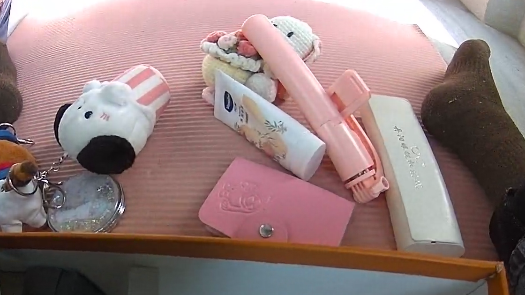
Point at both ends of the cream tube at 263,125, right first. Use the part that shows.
318,168 and 206,85
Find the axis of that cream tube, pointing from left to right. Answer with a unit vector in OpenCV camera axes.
(0.68, 0.55, -0.49)
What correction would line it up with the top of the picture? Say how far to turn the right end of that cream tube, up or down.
Turn it up by 37 degrees
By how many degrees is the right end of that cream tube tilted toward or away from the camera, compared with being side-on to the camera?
Toward by 32 degrees
